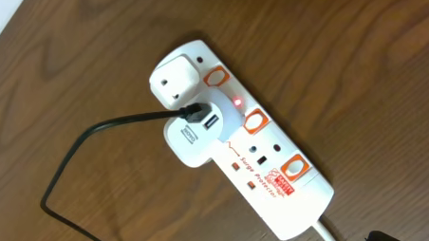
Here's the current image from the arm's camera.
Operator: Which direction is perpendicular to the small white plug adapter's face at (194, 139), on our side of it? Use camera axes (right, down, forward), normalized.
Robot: x=-0.32, y=0.02, z=-0.95
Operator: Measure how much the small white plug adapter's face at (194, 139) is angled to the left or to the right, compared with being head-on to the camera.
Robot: left by 23°
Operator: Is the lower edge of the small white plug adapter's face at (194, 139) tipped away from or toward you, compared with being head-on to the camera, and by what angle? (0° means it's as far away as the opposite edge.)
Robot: away by 5°
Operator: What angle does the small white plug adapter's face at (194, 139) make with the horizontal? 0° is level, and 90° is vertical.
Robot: 3°
